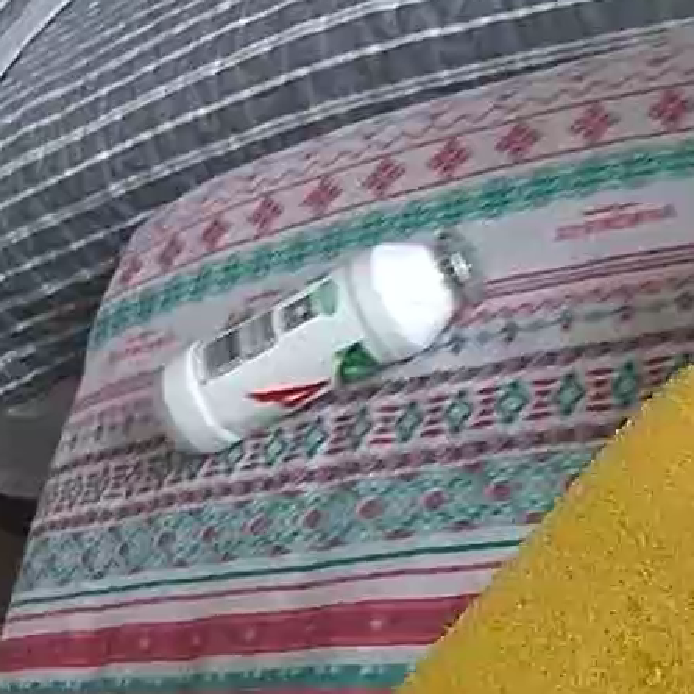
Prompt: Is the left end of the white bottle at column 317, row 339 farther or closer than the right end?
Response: farther

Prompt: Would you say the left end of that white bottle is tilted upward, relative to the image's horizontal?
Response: no

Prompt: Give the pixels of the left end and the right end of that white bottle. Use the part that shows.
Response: column 162, row 422 and column 476, row 264

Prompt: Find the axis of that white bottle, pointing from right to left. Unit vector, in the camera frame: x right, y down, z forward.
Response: [-0.87, 0.41, 0.29]

